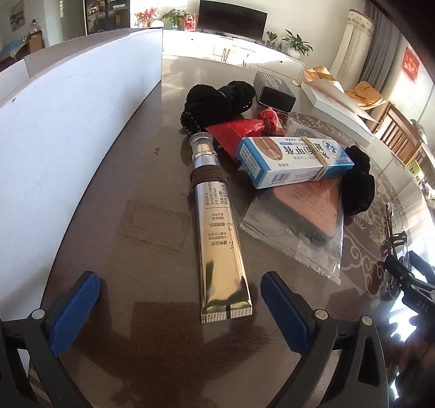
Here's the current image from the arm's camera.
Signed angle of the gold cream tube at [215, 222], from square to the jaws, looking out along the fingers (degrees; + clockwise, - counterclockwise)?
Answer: -5
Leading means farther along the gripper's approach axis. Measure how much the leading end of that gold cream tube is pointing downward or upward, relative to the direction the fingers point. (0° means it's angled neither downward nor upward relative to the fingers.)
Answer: 49° up
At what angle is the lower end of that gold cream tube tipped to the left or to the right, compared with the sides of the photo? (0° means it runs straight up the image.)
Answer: 9° right
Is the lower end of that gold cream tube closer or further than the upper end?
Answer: closer
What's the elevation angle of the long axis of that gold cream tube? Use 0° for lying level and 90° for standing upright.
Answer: 4°
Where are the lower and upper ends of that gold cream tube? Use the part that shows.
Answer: [227, 321] and [197, 125]
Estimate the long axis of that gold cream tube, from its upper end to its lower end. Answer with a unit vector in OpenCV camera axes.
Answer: x=0.15, y=0.87, z=-0.47
